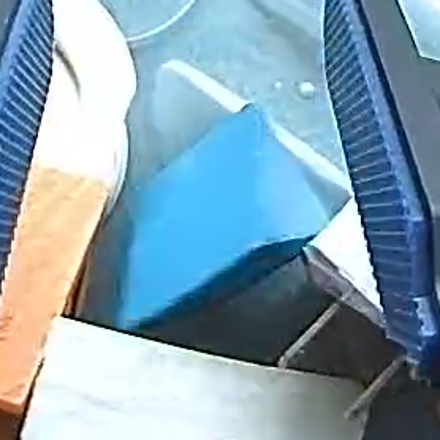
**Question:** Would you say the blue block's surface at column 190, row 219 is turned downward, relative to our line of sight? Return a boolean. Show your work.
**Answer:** Normal (right, down, forward): (-0.51, -0.40, -0.76)
Result: false

